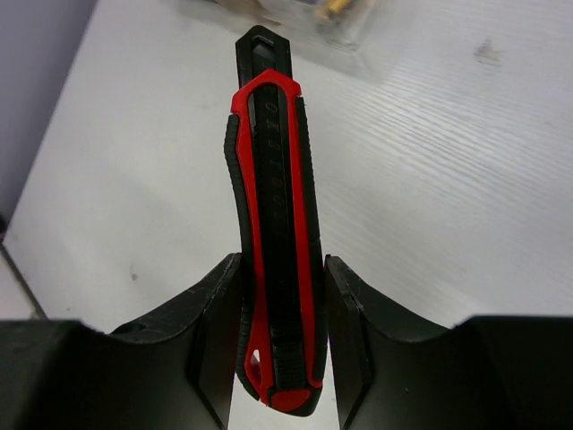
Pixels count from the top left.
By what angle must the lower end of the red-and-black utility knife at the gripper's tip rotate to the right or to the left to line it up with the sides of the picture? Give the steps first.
Ends: lower x=291, y=417; upper x=258, y=26
Result: Turn it 5 degrees left

